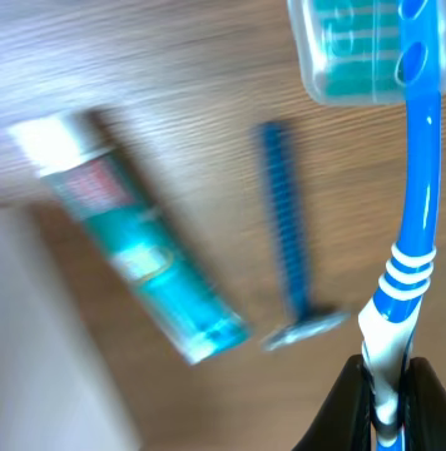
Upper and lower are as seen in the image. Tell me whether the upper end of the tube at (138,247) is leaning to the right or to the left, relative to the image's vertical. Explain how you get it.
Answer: Ends: upper (44,115); lower (218,359)
Result: Left
